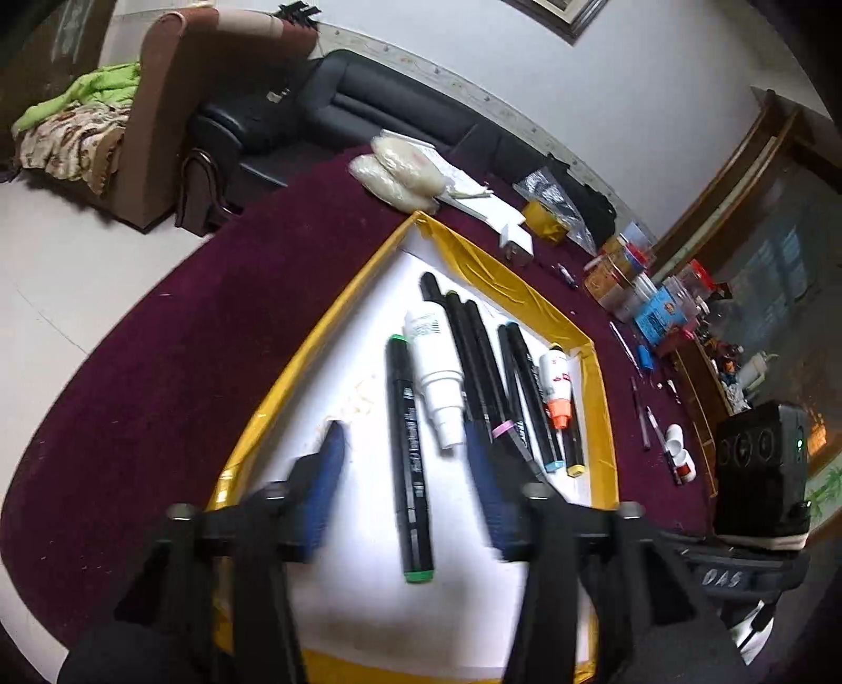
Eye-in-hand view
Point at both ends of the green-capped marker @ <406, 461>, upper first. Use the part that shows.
<394, 336> and <419, 583>
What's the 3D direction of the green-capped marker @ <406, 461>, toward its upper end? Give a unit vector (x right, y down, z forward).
[-0.12, -0.80, 0.59]
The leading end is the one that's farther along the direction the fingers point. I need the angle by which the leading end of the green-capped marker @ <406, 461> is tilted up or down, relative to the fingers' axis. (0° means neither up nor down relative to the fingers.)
39° up
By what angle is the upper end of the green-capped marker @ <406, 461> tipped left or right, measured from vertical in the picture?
6° left
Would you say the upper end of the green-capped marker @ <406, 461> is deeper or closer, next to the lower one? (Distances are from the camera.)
deeper
